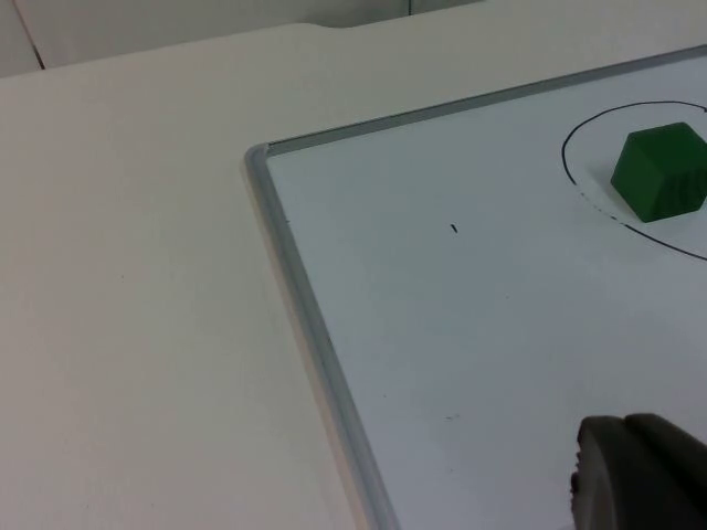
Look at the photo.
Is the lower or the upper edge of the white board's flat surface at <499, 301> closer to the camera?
The lower edge.

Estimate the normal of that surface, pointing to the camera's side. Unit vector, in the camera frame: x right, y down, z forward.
x=-0.03, y=-0.67, z=-0.74

